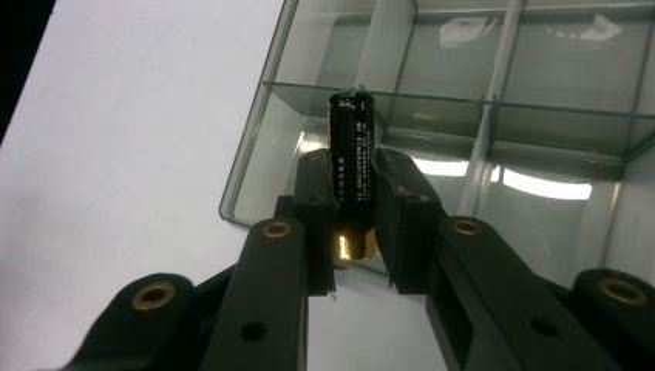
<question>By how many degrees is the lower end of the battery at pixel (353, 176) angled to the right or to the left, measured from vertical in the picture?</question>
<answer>3 degrees right</answer>
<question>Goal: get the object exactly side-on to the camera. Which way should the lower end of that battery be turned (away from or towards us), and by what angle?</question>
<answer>turn it 2 degrees towards us</answer>
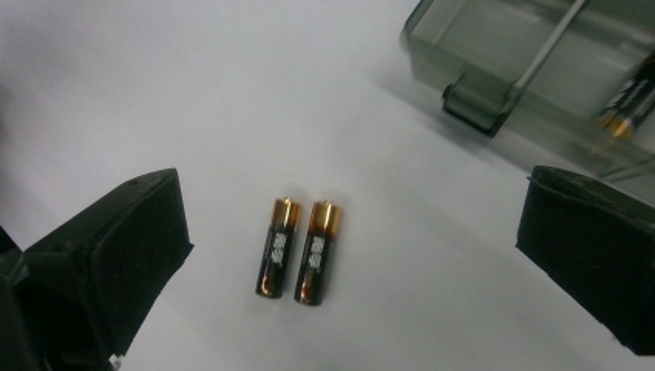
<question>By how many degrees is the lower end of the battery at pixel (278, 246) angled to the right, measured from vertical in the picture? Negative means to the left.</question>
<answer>-13</answer>
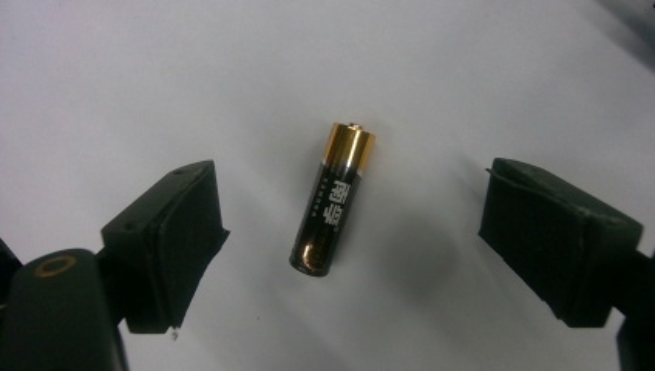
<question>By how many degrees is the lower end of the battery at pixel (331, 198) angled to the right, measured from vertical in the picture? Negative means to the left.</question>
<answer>-20</answer>
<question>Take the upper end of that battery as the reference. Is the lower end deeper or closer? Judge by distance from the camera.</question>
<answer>deeper</answer>
